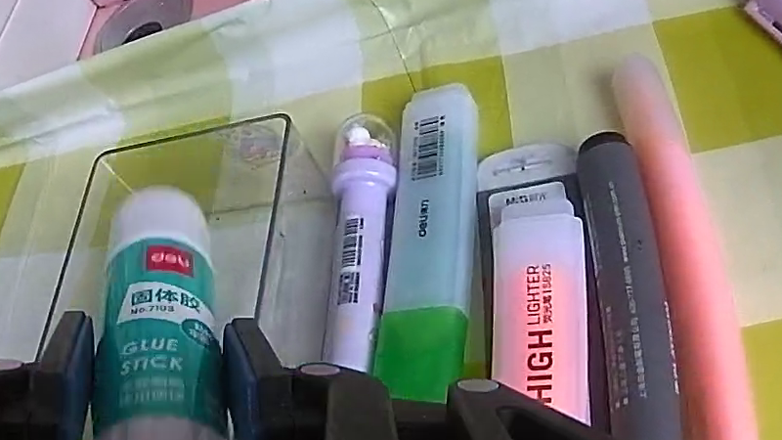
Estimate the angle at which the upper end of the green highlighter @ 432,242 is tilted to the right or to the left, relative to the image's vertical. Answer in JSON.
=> {"direction": "right", "degrees": 5}
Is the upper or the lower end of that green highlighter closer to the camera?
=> The lower end.
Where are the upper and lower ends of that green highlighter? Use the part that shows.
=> 442,83 and 413,400
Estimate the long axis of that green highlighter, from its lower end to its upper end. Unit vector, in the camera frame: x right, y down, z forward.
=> [0.10, -0.86, 0.49]
